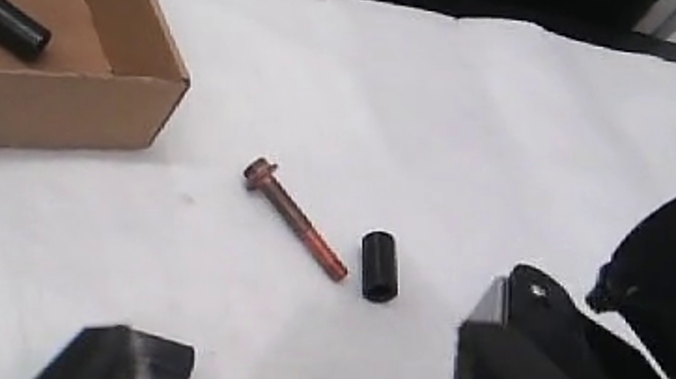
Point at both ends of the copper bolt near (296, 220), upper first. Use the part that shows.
(250, 163) and (343, 278)
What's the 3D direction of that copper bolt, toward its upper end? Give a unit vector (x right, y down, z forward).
[-0.63, -0.77, 0.09]
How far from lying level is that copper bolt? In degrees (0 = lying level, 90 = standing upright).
3 degrees
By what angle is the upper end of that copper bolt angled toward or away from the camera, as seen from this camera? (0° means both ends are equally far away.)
5 degrees away
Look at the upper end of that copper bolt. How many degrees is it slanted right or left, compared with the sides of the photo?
39 degrees left
